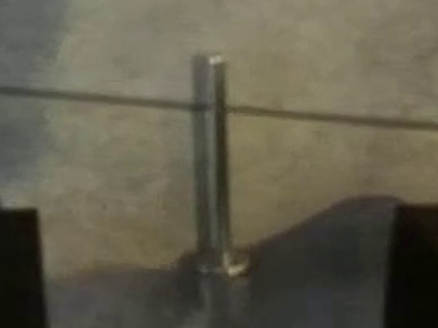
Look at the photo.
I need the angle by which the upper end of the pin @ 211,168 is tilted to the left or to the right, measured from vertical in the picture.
to the left by 2 deg

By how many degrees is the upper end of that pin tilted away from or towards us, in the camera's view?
towards us by 22 deg

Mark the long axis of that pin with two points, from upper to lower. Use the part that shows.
207,54 and 216,283

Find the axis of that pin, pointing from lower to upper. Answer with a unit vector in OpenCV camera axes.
x=-0.03, y=-0.93, z=-0.37

